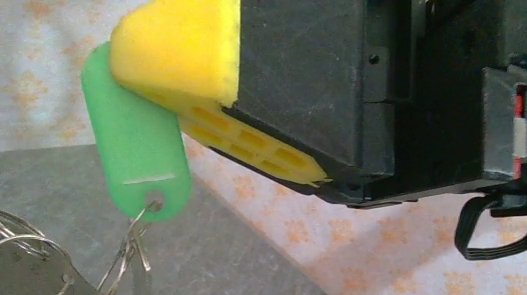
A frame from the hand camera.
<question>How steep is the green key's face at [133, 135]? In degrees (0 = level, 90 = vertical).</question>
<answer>60 degrees</answer>
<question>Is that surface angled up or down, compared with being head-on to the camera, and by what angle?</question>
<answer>Up by 10 degrees</answer>
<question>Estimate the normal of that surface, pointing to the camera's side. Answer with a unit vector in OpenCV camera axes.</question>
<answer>(0.02, -0.16, -0.99)</answer>
